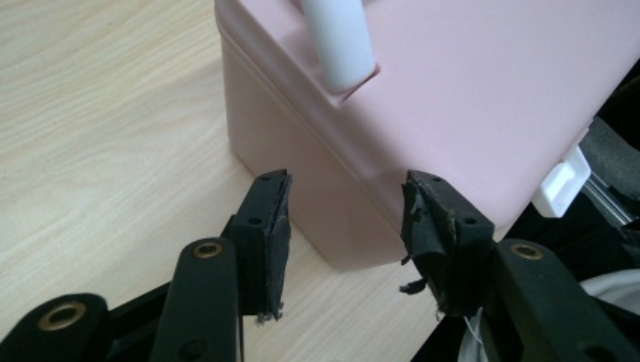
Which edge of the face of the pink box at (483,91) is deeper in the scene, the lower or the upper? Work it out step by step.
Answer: Normal (right, down, forward): [0.23, -0.28, -0.93]
Result: The upper edge.
